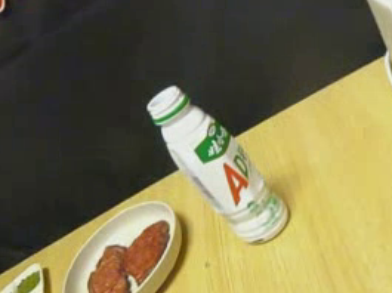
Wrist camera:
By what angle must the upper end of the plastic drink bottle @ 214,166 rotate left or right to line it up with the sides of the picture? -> Turn it right by 39°
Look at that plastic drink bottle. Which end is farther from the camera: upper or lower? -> Lower
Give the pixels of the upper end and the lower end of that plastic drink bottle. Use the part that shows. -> 158,93 and 273,237
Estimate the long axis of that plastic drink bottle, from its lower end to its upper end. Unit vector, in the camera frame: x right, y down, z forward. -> [-0.56, -0.78, -0.27]
